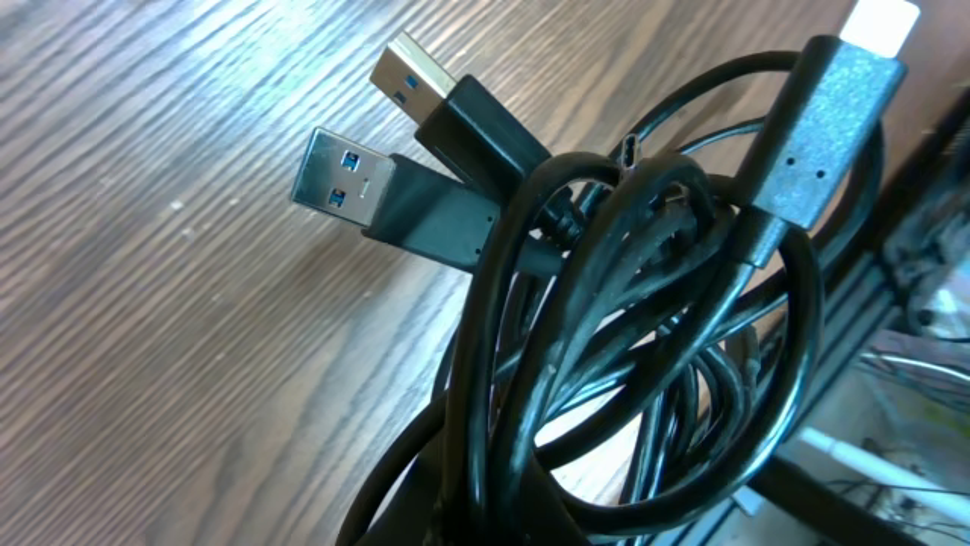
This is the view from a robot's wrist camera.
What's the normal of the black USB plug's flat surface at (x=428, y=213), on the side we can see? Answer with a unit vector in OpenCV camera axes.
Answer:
x=0.50, y=0.30, z=-0.81
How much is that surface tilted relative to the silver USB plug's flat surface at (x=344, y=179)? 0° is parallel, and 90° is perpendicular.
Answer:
13°.
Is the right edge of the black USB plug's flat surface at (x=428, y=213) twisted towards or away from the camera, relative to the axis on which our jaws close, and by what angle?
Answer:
30° away from the camera.
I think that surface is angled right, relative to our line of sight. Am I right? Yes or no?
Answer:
Yes.
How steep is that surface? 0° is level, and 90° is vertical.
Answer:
12°.
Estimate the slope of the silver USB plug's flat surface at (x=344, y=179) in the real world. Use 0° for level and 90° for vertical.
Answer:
8°.
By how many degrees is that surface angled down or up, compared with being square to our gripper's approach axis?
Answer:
7° up.
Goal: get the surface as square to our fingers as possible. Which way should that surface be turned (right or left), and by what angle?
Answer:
Turn it 18° left.
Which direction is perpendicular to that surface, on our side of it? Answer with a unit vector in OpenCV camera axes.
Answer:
x=0.30, y=0.31, z=-0.90
